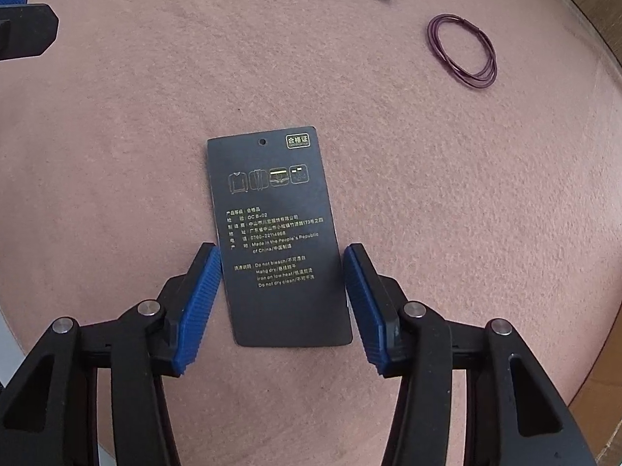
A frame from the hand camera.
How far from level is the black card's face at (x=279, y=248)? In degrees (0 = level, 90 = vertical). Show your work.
Normal (right, down, forward): x=0.10, y=-0.04, z=-0.99
Up: x=0.10, y=-0.04, z=-0.99
Result: 0 deg
